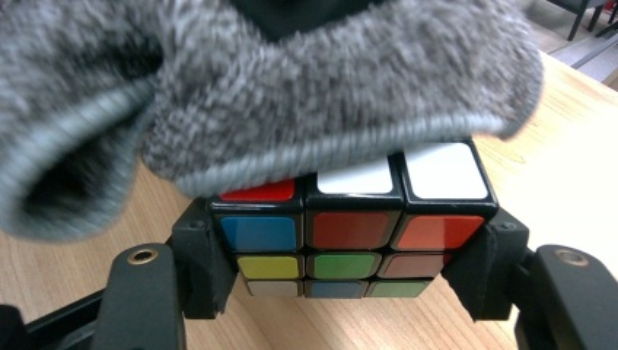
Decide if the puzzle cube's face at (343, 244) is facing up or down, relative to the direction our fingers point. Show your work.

Normal (right, down, forward): [0.02, 0.75, -0.67]
Fingers: [-0.01, -0.31, 0.95]
Result: Down

